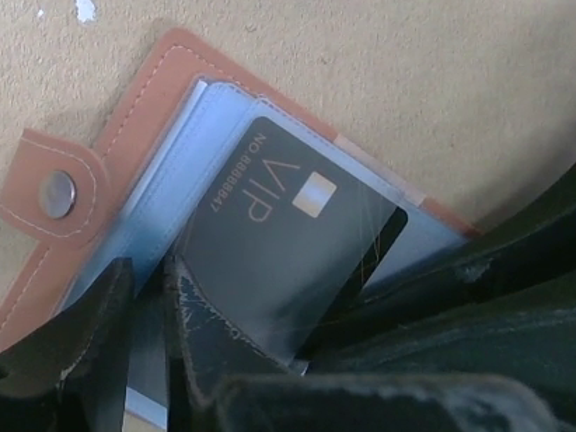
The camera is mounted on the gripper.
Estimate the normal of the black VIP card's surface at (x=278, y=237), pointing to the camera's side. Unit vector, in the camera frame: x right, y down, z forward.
x=0.28, y=0.26, z=-0.93
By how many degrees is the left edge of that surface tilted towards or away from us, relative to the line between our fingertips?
4 degrees towards us
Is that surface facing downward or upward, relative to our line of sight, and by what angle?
18 degrees downward
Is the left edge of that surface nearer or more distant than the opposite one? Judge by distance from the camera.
Nearer
